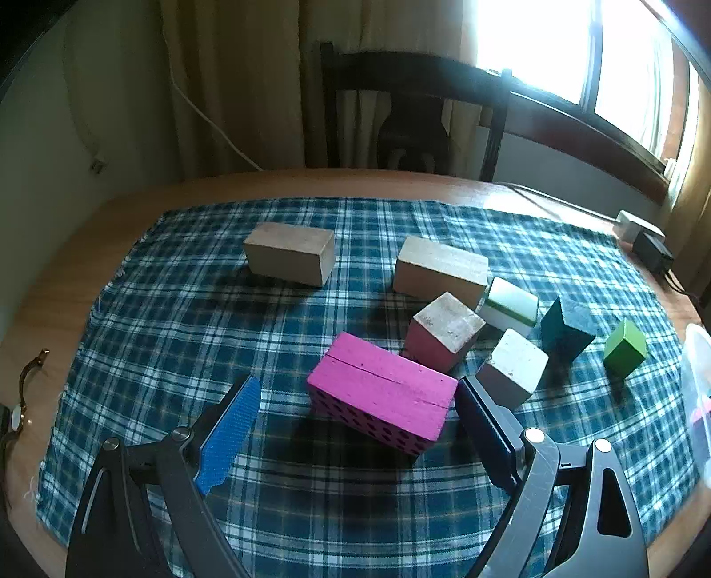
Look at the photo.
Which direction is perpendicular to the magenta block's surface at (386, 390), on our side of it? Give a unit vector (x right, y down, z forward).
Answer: [-0.01, -0.68, -0.73]
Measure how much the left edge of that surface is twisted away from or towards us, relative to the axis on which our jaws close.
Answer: 1 degree away
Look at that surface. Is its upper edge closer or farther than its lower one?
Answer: farther
